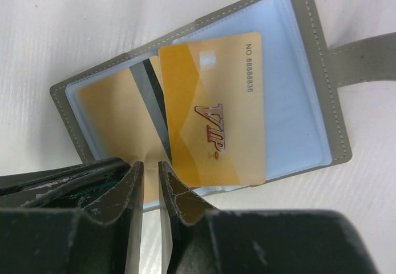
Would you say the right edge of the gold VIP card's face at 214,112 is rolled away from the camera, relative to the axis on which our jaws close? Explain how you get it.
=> Normal (right, down, forward): (-0.03, 0.26, -0.96)
Line between the fingertips: (0.98, 0.00, 0.18)
Result: no
